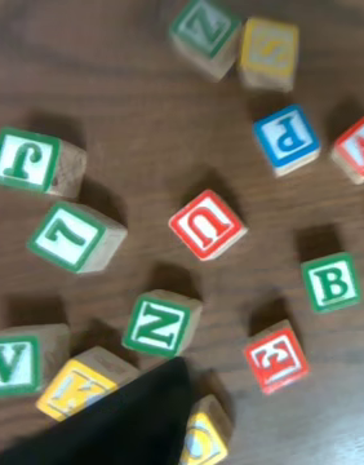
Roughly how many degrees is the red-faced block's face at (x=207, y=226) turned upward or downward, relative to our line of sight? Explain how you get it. Normal (right, down, forward): [-0.25, -0.03, -0.97]
Result: 3 degrees up
